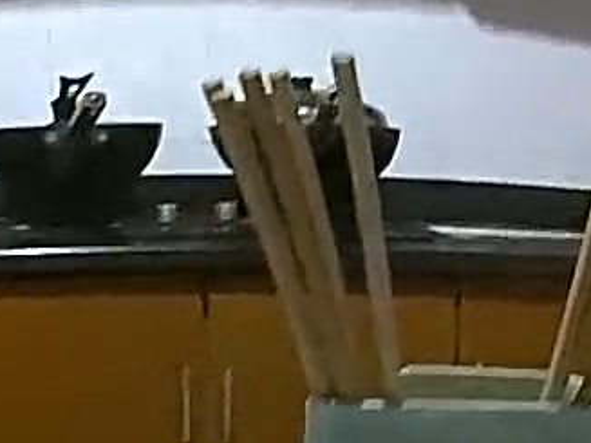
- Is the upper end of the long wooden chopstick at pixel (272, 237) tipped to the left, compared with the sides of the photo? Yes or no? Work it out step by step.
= Ends: upper (217, 80); lower (322, 396)
Result: Yes.
